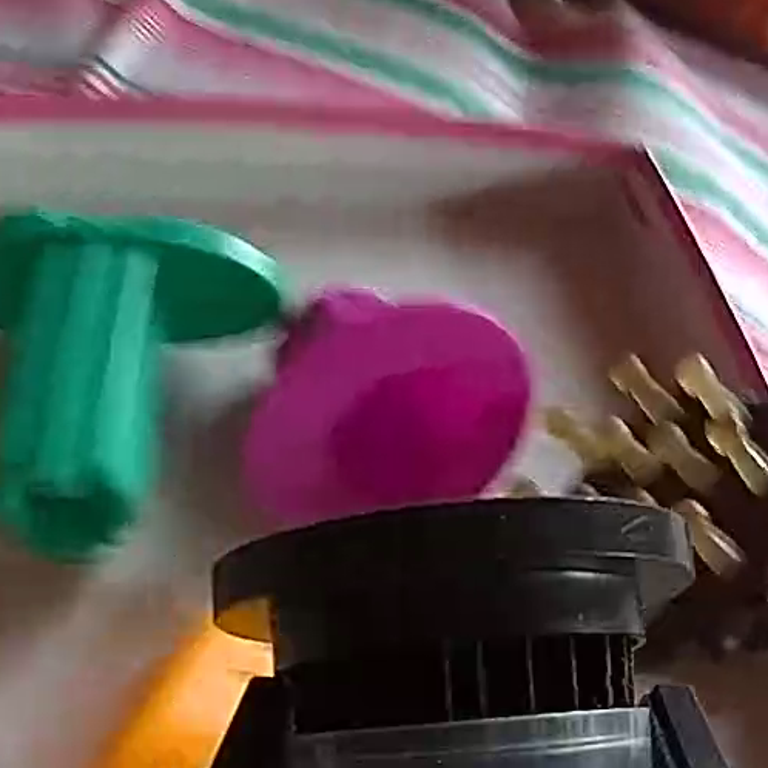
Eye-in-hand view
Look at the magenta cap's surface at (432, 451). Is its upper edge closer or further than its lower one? Closer
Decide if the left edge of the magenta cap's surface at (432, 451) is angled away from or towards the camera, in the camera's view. Towards
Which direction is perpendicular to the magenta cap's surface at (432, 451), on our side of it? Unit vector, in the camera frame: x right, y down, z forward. x=0.35, y=0.48, z=-0.80
